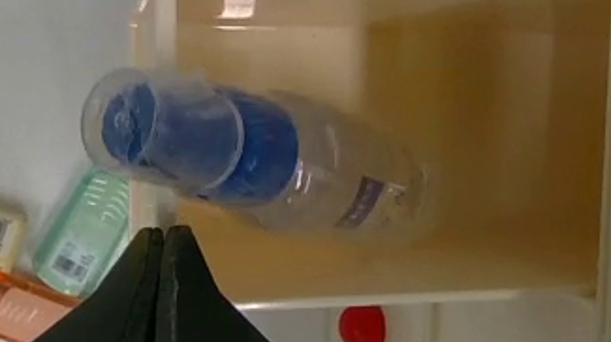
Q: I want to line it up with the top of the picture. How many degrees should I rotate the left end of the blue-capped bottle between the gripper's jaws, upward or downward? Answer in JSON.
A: {"turn": "down", "degrees": 17}
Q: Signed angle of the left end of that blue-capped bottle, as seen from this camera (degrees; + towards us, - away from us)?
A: 60
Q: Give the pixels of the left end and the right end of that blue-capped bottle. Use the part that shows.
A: [84, 105] and [439, 213]
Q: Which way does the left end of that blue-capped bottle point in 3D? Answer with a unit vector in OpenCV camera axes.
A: [-0.50, -0.15, -0.85]
